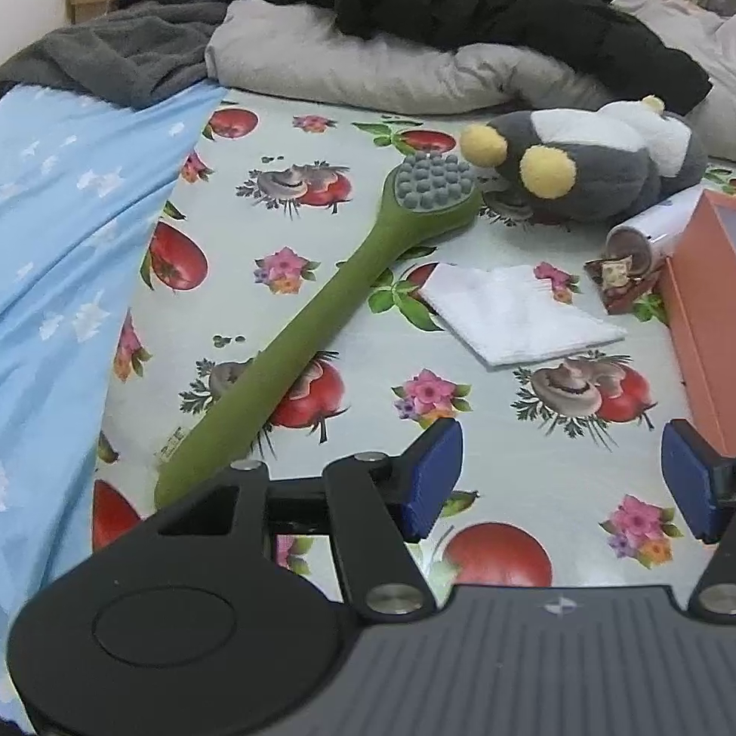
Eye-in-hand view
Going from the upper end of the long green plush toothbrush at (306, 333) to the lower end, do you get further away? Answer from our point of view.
no
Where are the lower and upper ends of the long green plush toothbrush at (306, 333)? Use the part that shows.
(167, 515) and (464, 161)
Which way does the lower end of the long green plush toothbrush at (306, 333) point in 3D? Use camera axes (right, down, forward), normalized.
x=-0.48, y=0.67, z=-0.56
